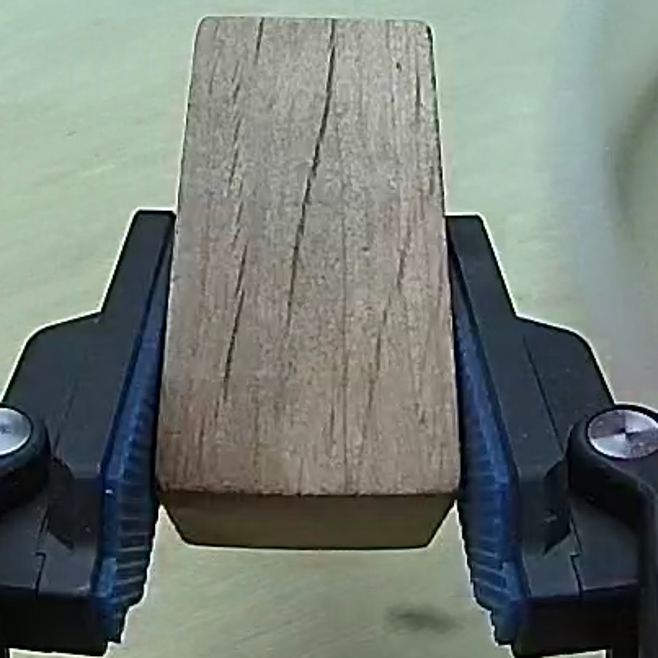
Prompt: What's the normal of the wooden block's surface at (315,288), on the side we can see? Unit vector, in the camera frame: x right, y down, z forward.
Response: [0.05, -0.38, -0.92]

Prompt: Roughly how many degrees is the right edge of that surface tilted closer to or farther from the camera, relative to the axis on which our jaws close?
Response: 1° farther from the camera.

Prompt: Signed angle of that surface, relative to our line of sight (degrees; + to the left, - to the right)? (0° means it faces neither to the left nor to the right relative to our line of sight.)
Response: -3

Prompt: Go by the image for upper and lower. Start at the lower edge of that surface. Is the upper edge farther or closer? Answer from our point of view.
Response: Farther.

